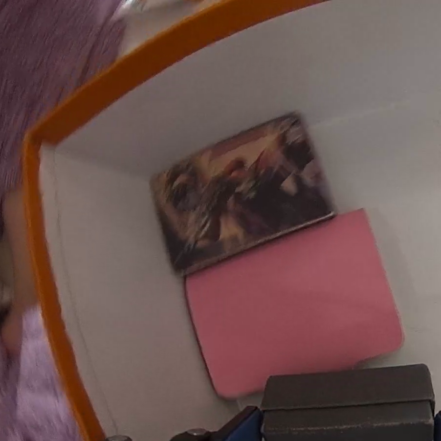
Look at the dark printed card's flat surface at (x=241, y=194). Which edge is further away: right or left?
The left edge.
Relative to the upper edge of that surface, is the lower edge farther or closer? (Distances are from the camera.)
Closer.
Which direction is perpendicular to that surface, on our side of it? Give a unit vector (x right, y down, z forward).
[-0.38, -0.11, -0.92]
